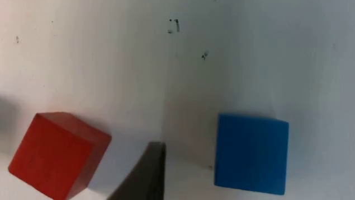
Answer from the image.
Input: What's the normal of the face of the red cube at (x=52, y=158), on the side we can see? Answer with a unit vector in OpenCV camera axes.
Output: [-0.08, -0.01, -1.00]
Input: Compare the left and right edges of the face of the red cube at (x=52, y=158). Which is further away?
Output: Left.
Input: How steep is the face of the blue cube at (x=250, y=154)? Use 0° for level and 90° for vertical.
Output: 1 degree.
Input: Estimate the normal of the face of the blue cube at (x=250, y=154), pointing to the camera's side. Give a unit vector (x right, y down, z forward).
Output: [-0.12, -0.02, -0.99]
